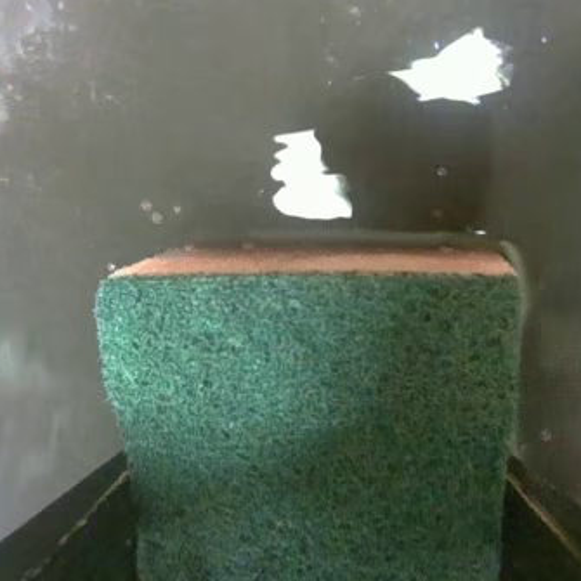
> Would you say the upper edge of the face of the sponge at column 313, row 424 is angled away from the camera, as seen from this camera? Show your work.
Normal (right, down, forward): (-0.14, 0.23, -0.96)
Result: No
